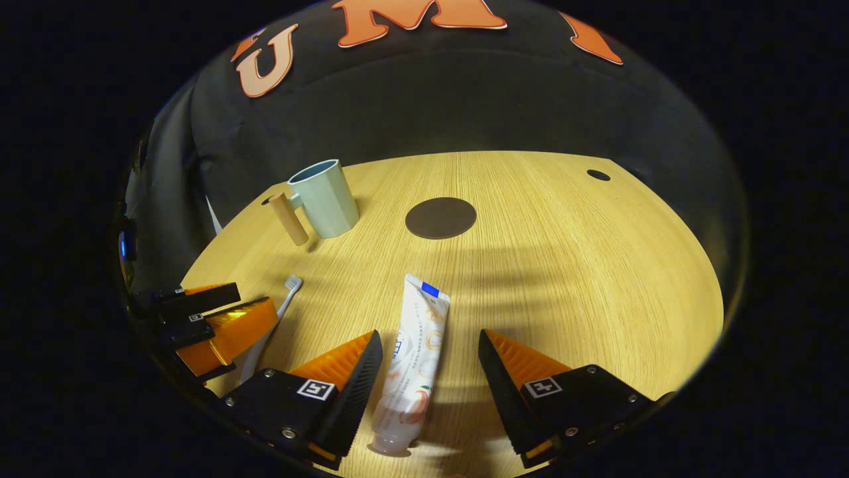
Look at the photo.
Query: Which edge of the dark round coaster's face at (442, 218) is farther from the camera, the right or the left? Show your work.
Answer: Normal (right, down, forward): (-0.17, -0.70, -0.70)
Result: Left
